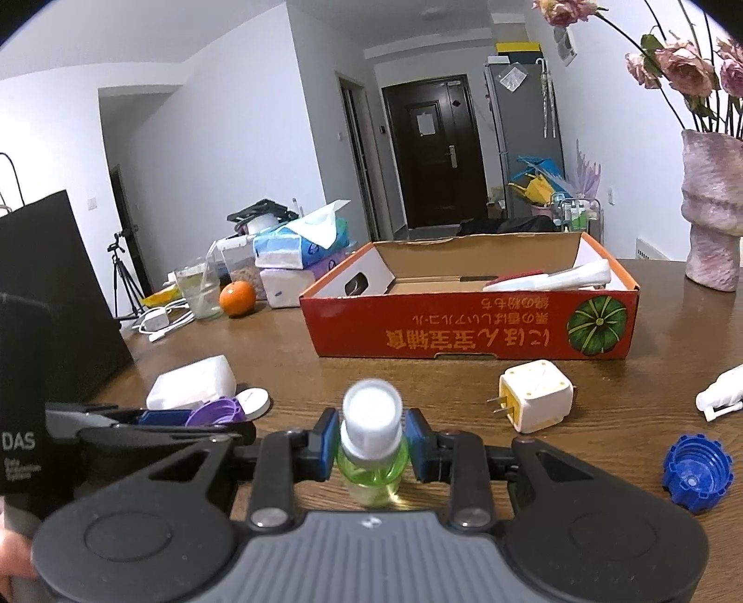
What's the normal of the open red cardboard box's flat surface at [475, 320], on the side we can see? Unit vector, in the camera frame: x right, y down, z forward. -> [-0.32, 0.45, -0.84]
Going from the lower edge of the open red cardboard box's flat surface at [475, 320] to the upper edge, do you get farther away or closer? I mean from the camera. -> closer
